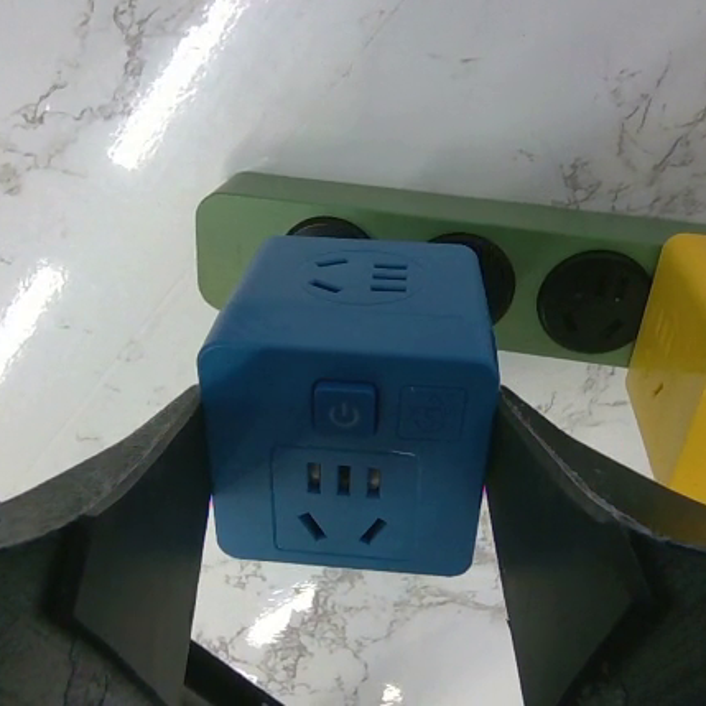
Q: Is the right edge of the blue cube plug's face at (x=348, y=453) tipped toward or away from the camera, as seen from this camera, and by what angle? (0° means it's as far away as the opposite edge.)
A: 7 deg toward the camera
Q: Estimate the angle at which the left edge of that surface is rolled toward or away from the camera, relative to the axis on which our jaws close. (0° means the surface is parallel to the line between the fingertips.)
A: 5 deg away from the camera
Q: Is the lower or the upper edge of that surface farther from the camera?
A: The lower edge
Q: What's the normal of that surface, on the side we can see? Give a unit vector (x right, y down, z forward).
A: x=-0.10, y=0.47, z=-0.88
